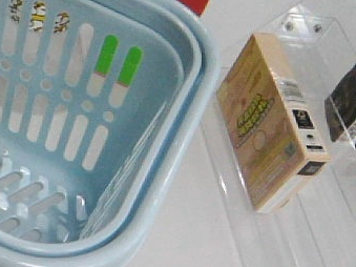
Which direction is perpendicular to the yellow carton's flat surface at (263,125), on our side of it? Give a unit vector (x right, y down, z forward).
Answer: (-0.90, -0.08, -0.43)
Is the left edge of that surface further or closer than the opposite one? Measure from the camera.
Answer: further
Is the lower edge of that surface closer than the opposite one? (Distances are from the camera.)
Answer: yep
